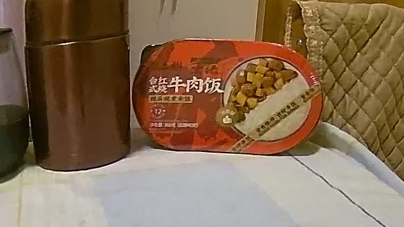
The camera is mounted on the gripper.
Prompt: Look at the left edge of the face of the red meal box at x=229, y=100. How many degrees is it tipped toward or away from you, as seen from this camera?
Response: 2° away

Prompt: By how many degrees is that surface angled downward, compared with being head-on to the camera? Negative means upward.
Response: -3

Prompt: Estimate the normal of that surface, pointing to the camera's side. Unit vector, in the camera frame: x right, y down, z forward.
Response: (-0.09, -0.03, -1.00)

